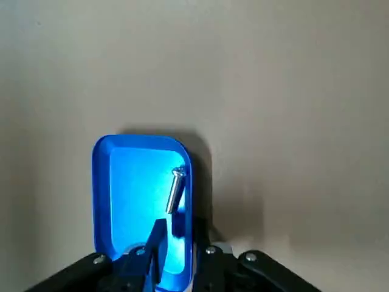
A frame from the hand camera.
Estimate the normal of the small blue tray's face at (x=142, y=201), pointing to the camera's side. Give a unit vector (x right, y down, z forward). (-0.43, 0.04, -0.90)
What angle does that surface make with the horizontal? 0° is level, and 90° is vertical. 2°.
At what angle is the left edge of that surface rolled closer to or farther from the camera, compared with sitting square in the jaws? Farther from the camera by 25°.
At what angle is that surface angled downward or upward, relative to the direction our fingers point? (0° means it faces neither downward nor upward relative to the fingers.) Upward by 4°.
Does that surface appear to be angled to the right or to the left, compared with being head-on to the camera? To the left.
